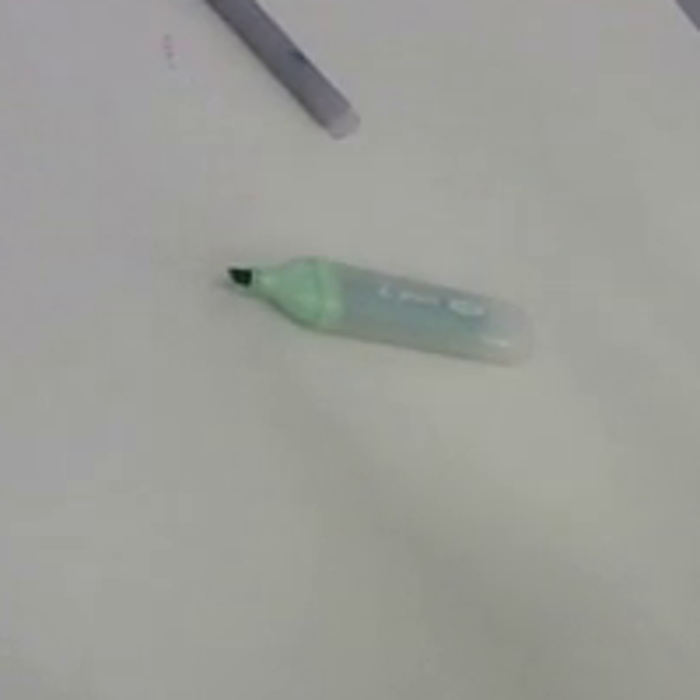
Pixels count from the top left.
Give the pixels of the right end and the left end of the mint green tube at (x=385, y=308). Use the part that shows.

(x=532, y=340) and (x=229, y=274)

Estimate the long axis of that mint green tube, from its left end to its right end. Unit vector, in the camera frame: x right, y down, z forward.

(0.90, 0.14, 0.42)

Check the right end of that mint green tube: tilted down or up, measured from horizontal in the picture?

down

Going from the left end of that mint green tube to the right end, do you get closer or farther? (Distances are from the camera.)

farther

